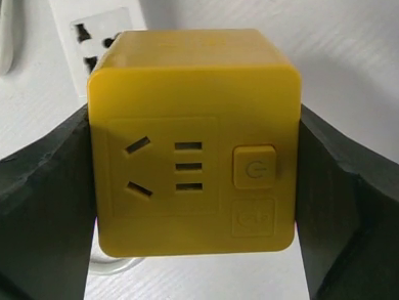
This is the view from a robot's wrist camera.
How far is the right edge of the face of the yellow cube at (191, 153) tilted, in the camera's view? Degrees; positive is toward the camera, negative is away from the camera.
-1
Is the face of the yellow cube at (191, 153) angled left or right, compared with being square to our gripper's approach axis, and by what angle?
Right by 3 deg.
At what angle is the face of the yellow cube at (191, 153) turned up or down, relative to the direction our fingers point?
Up by 41 deg.
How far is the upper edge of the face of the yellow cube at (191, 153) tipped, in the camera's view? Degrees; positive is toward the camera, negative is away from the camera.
22
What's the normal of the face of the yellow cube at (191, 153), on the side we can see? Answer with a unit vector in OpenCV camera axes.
(0.03, 0.37, -0.93)
